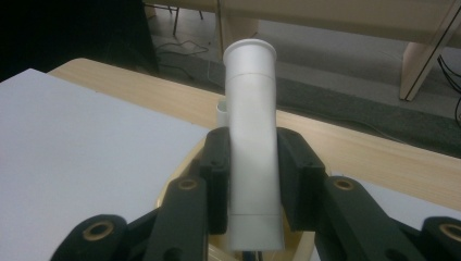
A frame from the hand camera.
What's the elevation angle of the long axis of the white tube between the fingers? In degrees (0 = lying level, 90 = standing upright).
24 deg

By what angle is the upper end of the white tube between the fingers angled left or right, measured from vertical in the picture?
3 deg left

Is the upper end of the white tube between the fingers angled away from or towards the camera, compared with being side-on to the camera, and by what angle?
22 deg away

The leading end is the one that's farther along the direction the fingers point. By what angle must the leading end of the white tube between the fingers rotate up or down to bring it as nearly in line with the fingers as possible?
turn it 51 deg down

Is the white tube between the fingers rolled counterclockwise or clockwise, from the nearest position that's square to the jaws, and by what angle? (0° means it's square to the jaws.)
1 deg counterclockwise

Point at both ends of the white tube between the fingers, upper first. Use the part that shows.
column 247, row 40 and column 257, row 249

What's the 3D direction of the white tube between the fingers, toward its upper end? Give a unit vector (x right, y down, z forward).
x=-0.01, y=-0.93, z=0.36

